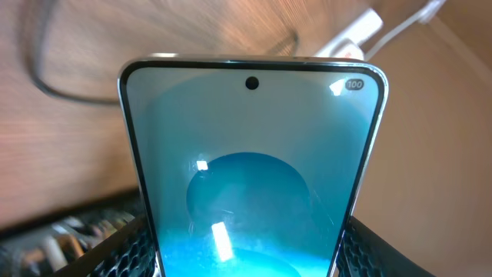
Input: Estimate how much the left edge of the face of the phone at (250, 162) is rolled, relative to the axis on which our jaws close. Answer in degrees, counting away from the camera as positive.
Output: 1
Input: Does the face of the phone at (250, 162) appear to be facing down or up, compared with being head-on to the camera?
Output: Down.
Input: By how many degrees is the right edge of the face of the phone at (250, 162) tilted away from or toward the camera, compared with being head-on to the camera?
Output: 0°.
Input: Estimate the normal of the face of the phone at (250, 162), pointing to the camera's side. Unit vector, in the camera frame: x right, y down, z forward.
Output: [-0.02, 0.42, -0.91]
